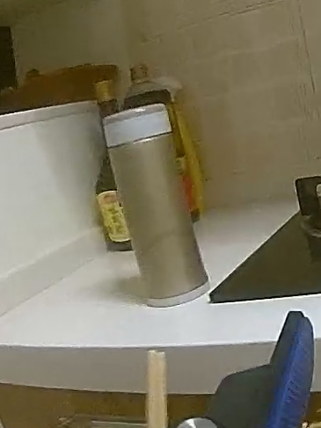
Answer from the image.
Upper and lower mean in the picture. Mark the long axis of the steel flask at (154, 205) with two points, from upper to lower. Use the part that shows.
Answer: (135, 106) and (178, 304)
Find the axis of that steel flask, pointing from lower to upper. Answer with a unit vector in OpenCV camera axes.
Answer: x=-0.22, y=-0.97, z=-0.14
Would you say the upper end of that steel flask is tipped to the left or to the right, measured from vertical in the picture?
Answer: to the left
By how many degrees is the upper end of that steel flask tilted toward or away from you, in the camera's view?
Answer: toward me by 7 degrees
